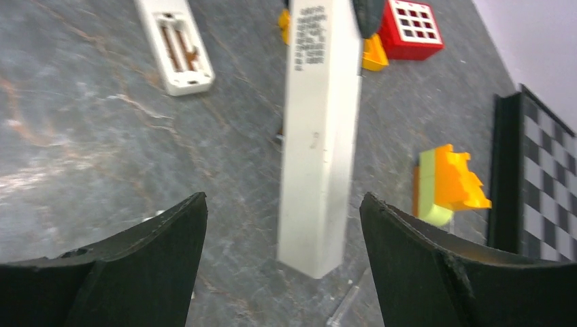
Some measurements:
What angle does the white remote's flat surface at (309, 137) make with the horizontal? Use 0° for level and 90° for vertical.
68 deg
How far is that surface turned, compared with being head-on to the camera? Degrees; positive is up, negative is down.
0
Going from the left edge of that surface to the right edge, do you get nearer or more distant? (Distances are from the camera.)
nearer
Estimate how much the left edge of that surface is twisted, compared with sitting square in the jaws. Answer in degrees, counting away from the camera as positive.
39
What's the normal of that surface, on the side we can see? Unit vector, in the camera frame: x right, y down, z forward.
(-0.63, 0.07, -0.78)
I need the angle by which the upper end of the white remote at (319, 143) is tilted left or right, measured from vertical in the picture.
right by 3 deg
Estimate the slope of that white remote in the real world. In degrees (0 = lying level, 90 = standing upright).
21 deg
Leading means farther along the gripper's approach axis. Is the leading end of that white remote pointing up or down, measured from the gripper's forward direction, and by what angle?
up by 47 deg
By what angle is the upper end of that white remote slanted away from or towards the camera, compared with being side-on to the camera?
towards by 4 deg
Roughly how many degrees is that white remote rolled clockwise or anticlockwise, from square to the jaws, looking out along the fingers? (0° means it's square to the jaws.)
clockwise by 3 deg
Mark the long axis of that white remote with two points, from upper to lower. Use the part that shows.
(326, 0) and (311, 278)
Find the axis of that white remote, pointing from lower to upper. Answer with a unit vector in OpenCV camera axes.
(0.04, -0.99, -0.13)
